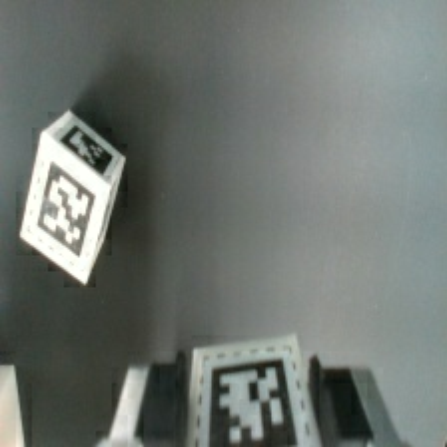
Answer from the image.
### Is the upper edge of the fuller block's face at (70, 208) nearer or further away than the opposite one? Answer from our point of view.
nearer

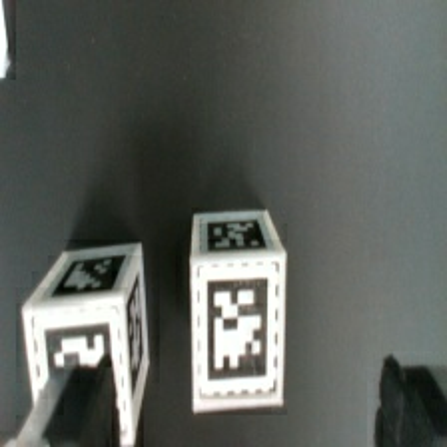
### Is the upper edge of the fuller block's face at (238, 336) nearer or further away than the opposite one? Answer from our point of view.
nearer

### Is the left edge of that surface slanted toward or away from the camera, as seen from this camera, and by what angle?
6 degrees toward

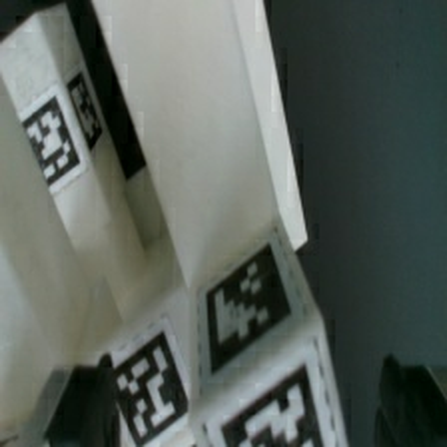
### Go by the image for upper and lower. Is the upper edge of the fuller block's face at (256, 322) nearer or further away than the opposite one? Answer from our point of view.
further away

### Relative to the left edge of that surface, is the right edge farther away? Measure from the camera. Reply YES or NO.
NO

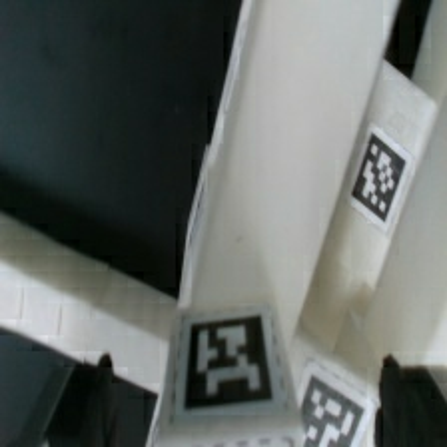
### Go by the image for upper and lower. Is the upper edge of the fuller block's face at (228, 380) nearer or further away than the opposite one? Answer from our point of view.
further away

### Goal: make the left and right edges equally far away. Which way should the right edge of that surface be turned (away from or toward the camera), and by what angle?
turn it 5 degrees away from the camera

